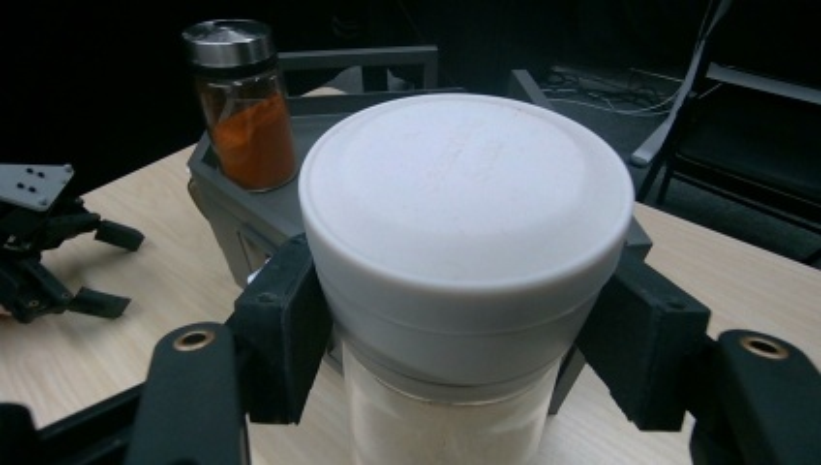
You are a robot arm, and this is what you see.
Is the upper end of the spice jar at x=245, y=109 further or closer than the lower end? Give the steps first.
Ends: upper x=226, y=19; lower x=262, y=189
Axis, lower to upper (right, down, forward): x=0.01, y=-0.82, z=-0.57
Result: closer
